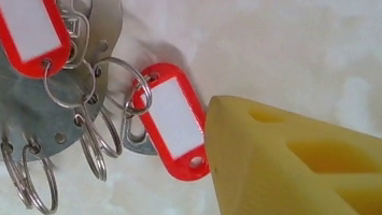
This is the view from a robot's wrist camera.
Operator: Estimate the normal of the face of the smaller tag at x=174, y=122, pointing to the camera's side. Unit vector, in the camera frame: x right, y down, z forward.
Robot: x=0.38, y=0.41, z=-0.83
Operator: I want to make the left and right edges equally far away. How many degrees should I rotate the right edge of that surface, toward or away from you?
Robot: Turn it 23° toward me.
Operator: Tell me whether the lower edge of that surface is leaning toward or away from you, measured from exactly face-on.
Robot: Away.
